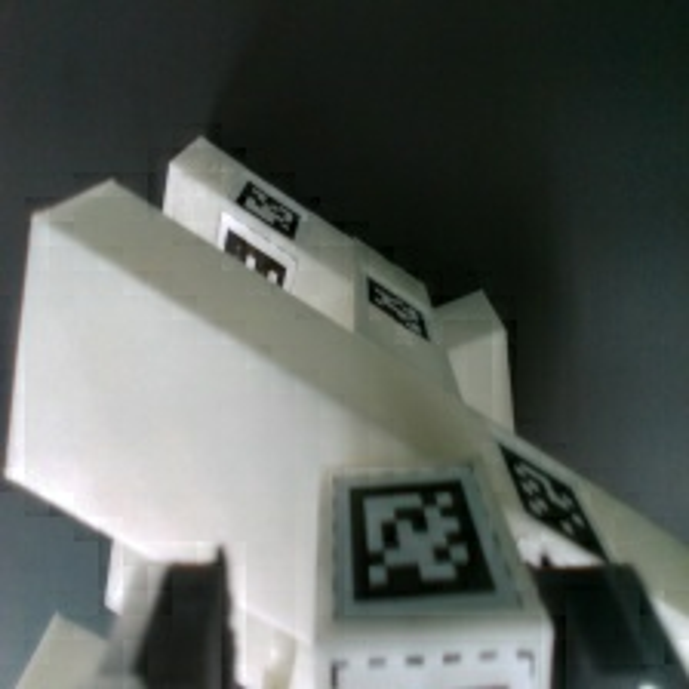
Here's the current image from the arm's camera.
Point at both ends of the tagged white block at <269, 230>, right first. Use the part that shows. <360, 287> and <169, 169>
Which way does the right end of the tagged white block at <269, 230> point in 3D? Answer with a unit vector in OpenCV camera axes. x=0.94, y=0.32, z=0.13
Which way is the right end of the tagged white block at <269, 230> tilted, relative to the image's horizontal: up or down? down
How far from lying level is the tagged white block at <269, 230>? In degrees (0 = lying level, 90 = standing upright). 2°
